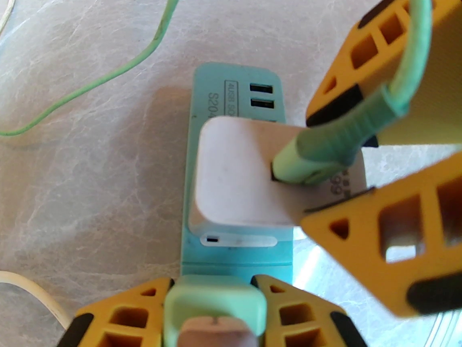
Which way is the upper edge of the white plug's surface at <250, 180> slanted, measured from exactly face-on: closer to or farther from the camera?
farther from the camera
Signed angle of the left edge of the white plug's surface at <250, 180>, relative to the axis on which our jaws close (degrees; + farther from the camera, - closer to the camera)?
-5
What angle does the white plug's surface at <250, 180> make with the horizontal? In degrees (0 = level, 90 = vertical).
1°
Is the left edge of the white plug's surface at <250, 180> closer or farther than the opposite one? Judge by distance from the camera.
closer
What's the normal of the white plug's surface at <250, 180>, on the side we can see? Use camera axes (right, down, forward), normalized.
(0.22, -0.26, -0.94)
